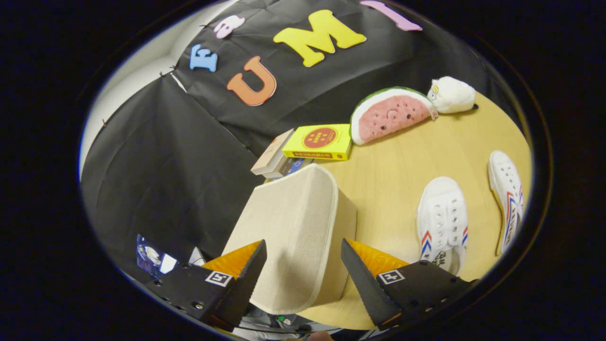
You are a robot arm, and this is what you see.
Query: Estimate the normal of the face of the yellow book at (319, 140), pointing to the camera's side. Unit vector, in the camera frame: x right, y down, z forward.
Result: x=-0.42, y=-0.55, z=-0.72
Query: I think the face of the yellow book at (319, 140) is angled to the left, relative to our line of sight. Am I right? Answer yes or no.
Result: Yes.
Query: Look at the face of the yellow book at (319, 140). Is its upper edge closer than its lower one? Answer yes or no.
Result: No.
